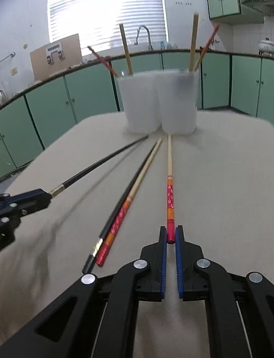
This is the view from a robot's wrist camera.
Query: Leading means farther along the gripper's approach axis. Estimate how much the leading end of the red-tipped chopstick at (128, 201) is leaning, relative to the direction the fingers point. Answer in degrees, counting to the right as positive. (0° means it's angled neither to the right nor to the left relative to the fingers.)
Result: 14
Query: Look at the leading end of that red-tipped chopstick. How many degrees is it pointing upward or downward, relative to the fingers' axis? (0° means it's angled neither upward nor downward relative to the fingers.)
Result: 28 deg up.
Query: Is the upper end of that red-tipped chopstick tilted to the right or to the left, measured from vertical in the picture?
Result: Right.
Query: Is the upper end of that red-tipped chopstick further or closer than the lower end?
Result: Further.
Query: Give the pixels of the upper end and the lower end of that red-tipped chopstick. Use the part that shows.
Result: (161, 139) and (98, 265)
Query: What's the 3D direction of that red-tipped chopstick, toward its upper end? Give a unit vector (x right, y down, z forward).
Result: (0.35, -0.63, 0.69)
